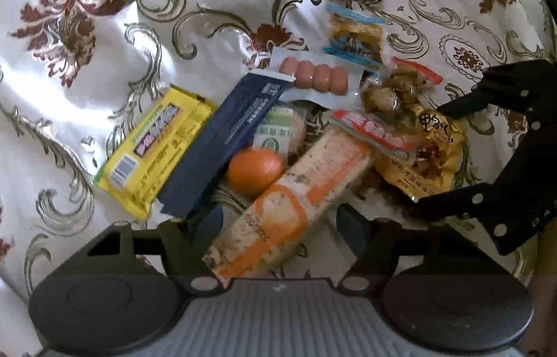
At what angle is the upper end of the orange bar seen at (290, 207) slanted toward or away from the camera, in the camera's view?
away by 8 degrees
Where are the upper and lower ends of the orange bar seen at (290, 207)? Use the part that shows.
(357, 133) and (219, 278)
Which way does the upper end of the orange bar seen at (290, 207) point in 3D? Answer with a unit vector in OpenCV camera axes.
(0.69, -0.70, 0.17)
